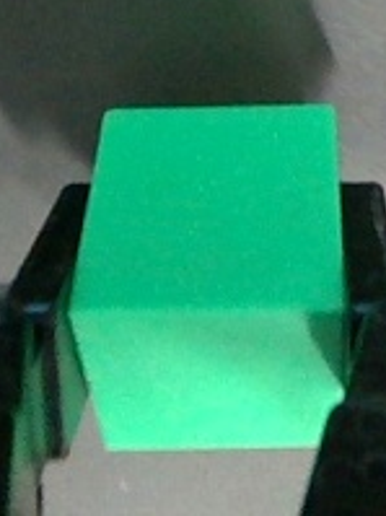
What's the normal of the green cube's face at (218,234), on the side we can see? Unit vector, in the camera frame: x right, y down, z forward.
(-0.06, -0.56, -0.83)
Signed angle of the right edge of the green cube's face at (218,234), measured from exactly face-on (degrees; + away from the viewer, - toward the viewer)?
-3
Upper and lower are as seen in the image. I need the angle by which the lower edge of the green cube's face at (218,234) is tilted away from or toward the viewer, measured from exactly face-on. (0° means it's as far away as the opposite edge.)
35° toward the viewer
